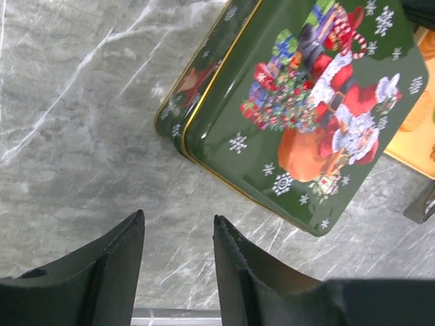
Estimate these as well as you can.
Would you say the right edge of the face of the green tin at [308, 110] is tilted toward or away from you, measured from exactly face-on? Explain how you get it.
Normal (right, down, forward): x=0.49, y=0.28, z=-0.82
Result: Away from me.

